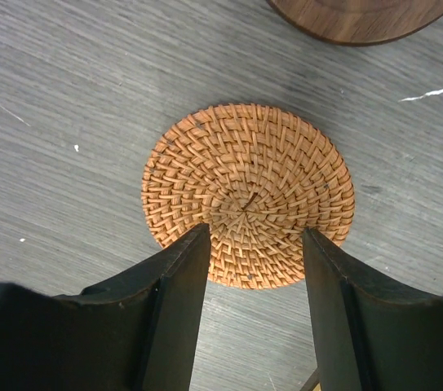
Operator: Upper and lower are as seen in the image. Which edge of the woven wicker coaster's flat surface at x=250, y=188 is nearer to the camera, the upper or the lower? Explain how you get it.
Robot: Normal (right, down, forward): (-0.19, 0.39, -0.90)
Result: the upper edge
